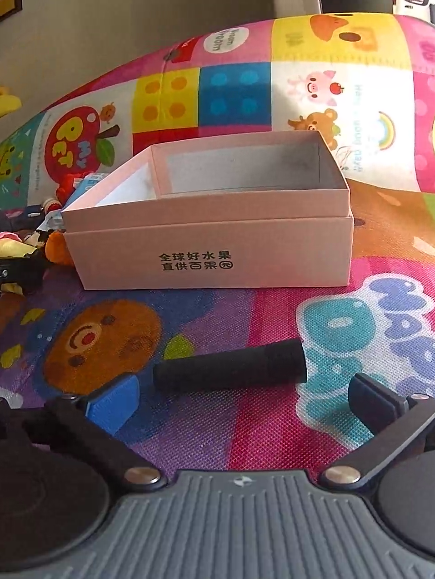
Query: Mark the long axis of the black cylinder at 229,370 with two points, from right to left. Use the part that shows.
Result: 305,359 and 153,378
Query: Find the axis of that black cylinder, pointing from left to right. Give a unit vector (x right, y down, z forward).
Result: (0.98, -0.15, -0.14)
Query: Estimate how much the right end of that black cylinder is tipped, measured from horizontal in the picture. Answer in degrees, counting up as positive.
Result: 7
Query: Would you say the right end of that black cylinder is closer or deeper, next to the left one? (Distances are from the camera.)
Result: closer
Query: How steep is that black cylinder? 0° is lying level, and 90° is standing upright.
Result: 3°
